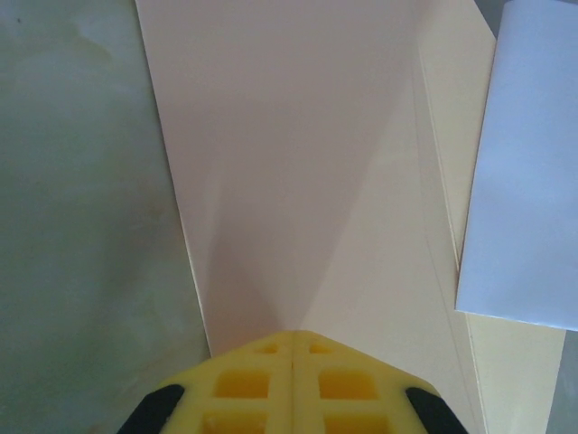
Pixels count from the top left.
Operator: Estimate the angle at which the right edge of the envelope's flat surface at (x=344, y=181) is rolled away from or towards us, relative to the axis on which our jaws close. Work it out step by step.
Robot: Normal (right, down, forward): x=0.56, y=-0.06, z=-0.82
Line between the fingertips: x=1.00, y=0.01, z=-0.02
Result: 35° away from us
